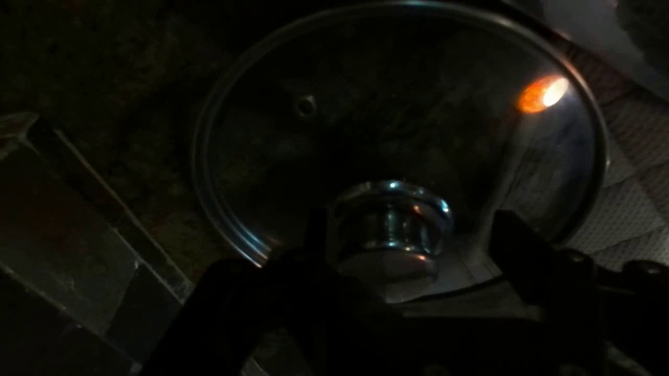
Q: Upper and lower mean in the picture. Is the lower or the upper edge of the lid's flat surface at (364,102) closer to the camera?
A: upper
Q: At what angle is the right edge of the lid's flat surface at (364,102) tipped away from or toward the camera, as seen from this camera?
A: toward by 2 degrees
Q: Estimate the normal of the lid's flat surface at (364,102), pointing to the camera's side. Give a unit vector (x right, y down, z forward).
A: x=-0.09, y=0.68, z=-0.73
